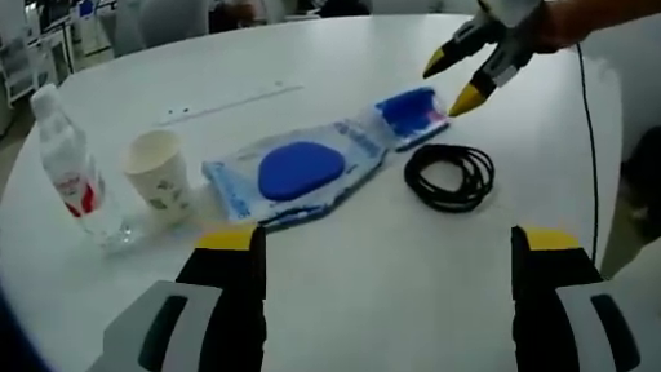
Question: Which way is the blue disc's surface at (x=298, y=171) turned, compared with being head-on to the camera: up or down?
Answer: up

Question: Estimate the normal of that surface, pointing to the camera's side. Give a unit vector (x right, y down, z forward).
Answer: [0.02, -0.65, -0.76]

